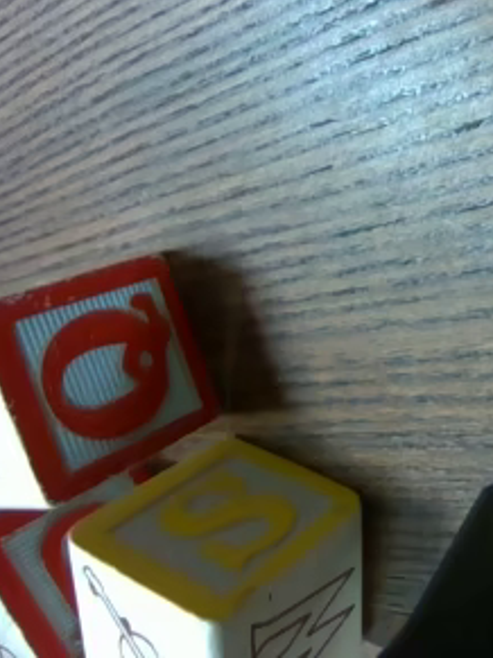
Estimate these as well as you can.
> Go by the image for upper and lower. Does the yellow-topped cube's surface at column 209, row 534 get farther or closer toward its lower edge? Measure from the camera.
Closer
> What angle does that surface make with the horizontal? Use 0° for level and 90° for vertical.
89°
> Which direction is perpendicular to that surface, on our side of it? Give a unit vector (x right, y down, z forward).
x=-0.01, y=-0.87, z=-0.49
